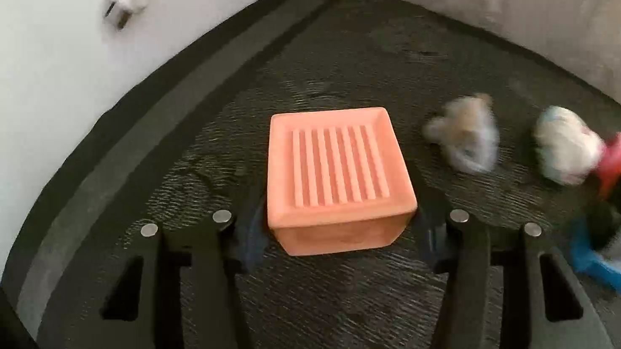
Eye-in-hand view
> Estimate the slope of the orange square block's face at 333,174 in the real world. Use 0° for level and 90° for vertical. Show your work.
Normal (right, down, forward): [-0.04, -0.52, -0.85]
Up: [-0.04, -0.46, -0.89]
Result: 4°
